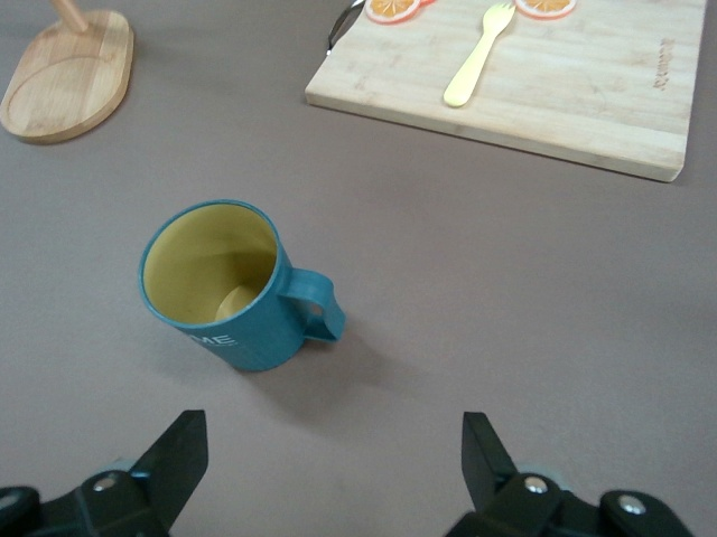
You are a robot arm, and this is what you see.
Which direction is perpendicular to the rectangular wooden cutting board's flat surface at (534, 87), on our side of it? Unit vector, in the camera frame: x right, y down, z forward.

(-0.12, -0.47, -0.87)

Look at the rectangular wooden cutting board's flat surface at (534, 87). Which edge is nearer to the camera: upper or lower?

The lower edge

